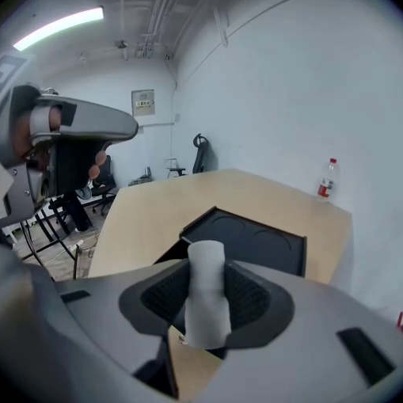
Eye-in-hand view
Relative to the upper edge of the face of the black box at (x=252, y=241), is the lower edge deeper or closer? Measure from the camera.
Closer

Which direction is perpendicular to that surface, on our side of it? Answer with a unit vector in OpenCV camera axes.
[-0.06, -0.86, -0.50]

